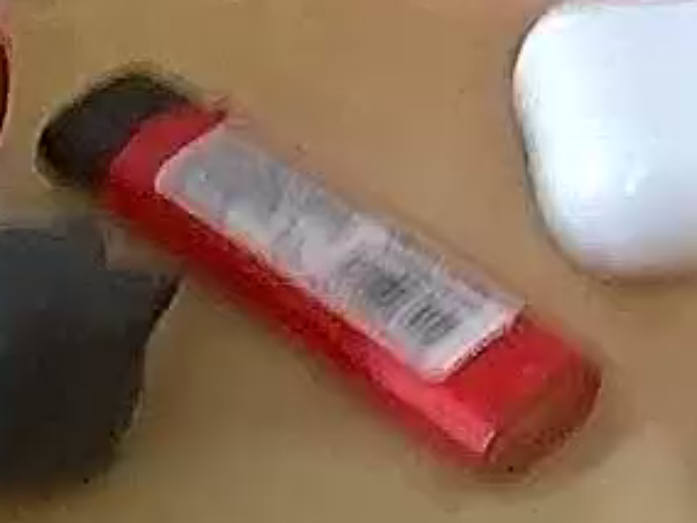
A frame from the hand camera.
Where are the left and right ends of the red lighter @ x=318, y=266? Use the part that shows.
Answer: x=62, y=100 and x=567, y=446
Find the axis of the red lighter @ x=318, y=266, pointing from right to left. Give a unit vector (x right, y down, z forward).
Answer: (-0.67, -0.47, 0.58)
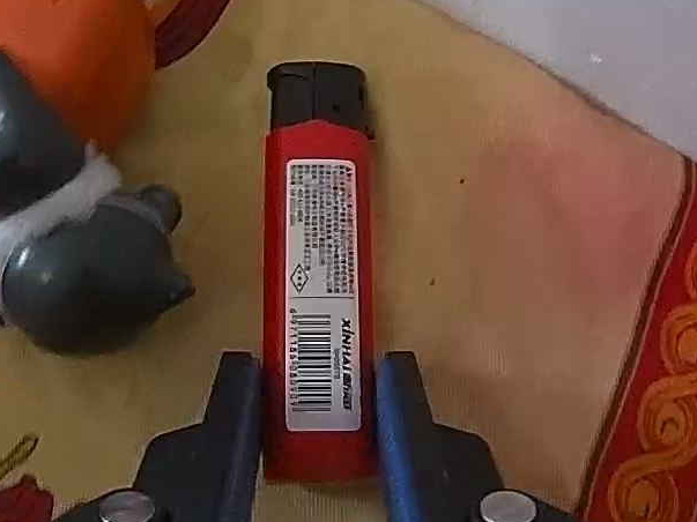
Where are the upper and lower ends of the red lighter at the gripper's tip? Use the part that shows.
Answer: x=318, y=62 and x=322, y=482
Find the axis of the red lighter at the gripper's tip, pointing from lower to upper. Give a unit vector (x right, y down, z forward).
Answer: (-0.02, -0.97, 0.24)
